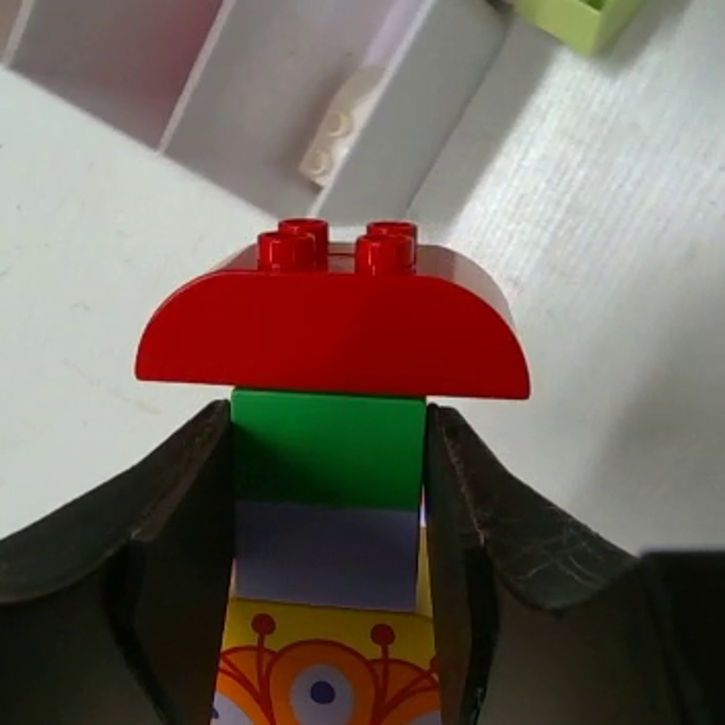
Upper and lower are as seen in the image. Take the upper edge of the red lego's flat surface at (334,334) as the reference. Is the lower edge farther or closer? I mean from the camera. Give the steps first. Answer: Normal (right, down, forward): (-0.10, 0.27, -0.96)
Result: farther
